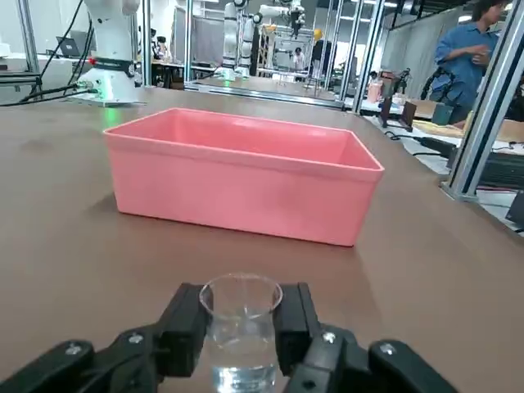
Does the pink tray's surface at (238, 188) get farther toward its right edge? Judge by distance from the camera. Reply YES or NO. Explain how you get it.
Normal (right, down, forward): x=-0.11, y=0.46, z=-0.88
Result: NO
